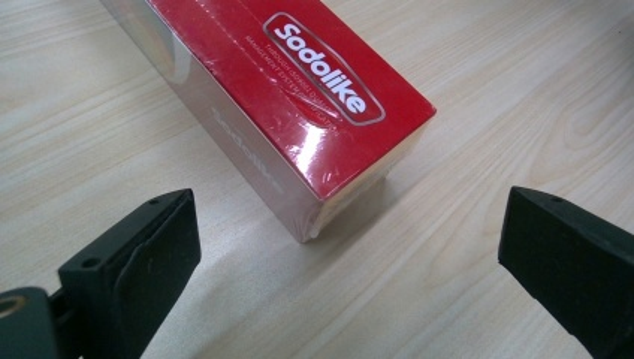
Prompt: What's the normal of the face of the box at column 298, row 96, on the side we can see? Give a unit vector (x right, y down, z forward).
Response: [0.18, -0.41, -0.90]

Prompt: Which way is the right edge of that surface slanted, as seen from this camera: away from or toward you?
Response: Away from me.

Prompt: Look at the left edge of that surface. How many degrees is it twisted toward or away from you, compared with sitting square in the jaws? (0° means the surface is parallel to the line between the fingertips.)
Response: 10 degrees toward me.

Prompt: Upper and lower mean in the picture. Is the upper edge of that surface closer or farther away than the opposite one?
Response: Farther away.

